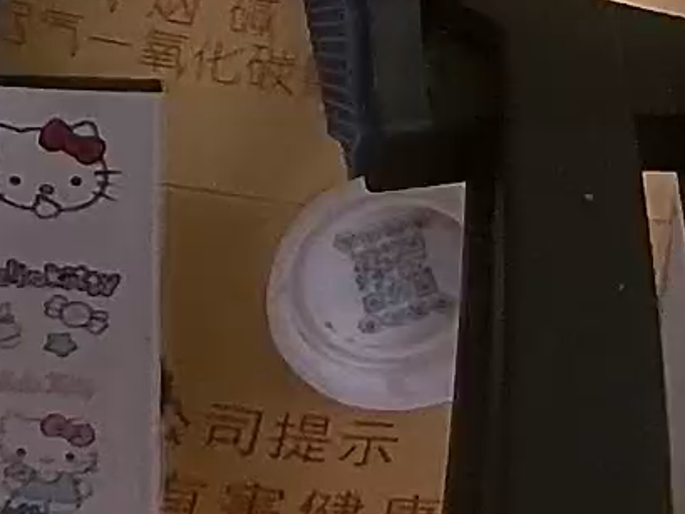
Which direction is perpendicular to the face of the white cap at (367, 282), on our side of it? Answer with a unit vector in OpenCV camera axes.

[0.38, 0.11, -0.92]

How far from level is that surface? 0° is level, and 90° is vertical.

17 degrees

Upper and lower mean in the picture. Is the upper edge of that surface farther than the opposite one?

no

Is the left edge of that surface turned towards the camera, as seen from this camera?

yes

